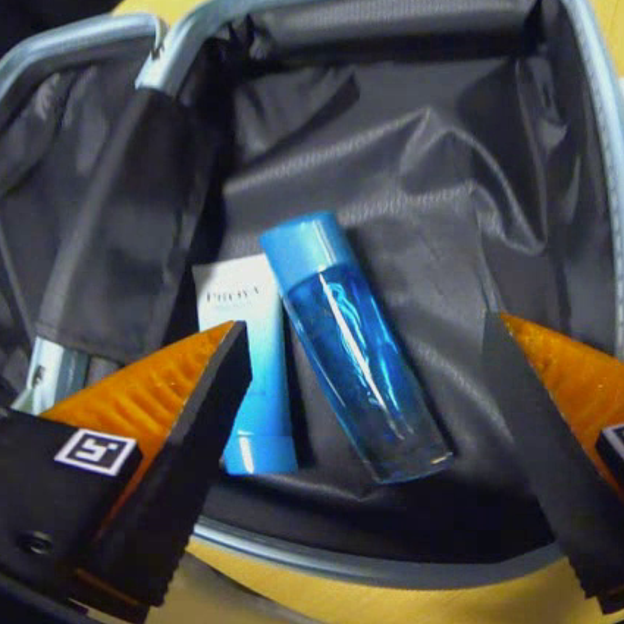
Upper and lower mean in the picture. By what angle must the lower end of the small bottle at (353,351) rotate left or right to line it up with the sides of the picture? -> turn it left by 25°
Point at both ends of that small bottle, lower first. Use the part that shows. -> (417,478) and (295,218)
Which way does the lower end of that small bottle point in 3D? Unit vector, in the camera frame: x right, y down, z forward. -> x=0.34, y=0.94, z=-0.05
